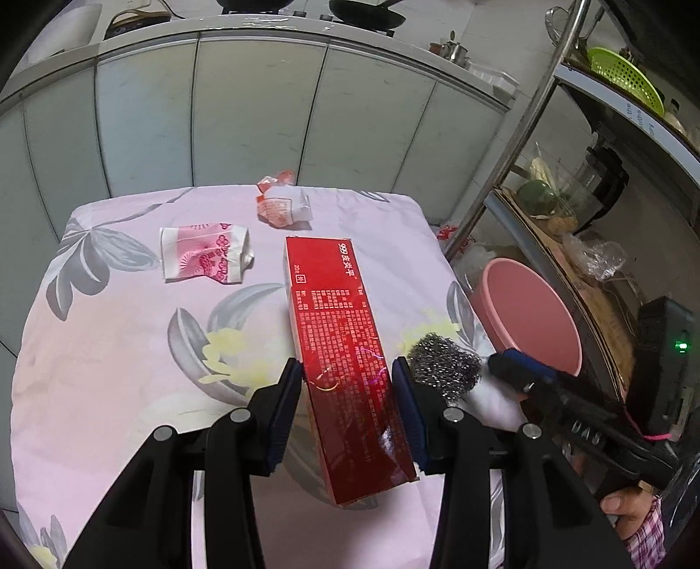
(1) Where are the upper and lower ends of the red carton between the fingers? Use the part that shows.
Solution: (314, 231) and (377, 497)
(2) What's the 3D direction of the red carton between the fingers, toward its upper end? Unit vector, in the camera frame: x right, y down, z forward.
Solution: x=-0.23, y=-0.81, z=0.54
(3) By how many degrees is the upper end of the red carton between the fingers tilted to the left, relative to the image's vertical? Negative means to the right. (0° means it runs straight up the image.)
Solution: 13
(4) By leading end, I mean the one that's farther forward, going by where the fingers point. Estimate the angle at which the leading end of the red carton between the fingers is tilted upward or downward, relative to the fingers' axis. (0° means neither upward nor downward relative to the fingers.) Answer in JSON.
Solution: {"direction": "up", "degrees": 43}
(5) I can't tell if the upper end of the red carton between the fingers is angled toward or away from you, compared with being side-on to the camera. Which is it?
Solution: Away
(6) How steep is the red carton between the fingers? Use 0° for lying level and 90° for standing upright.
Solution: 4 degrees
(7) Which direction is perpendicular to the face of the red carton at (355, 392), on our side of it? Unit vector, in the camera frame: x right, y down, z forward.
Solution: x=0.27, y=-0.59, z=-0.76
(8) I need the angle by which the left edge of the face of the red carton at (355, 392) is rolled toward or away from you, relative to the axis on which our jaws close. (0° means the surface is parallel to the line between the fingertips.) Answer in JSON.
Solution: {"direction": "toward", "degrees": 15}
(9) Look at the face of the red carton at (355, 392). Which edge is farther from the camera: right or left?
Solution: Right
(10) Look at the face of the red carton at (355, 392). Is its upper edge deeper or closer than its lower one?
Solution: Deeper
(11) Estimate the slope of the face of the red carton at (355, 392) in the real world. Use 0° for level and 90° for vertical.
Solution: 3 degrees
